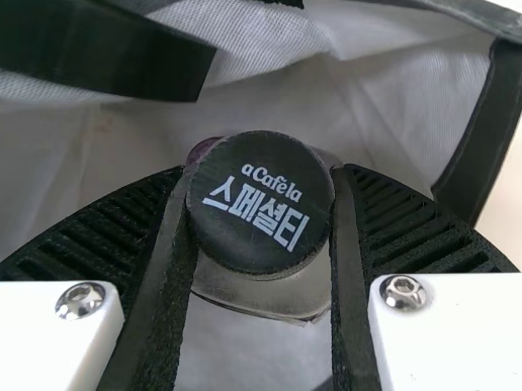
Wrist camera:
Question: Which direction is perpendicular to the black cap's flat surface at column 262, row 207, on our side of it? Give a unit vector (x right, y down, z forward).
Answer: (-0.09, -0.14, -0.99)

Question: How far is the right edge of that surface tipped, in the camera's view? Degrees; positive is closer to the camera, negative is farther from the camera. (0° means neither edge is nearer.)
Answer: 5

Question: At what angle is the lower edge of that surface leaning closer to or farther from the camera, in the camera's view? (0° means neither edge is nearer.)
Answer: 7 degrees closer

